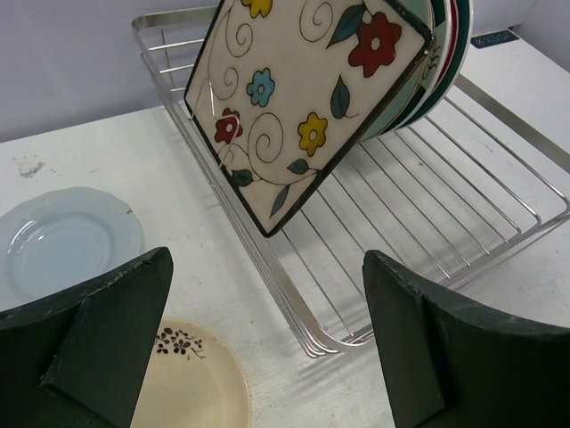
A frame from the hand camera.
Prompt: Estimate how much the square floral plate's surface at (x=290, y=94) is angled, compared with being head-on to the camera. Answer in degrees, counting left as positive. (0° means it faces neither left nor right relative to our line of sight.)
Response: 44

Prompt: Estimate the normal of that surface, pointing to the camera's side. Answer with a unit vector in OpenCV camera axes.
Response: x=-0.70, y=0.11, z=-0.71

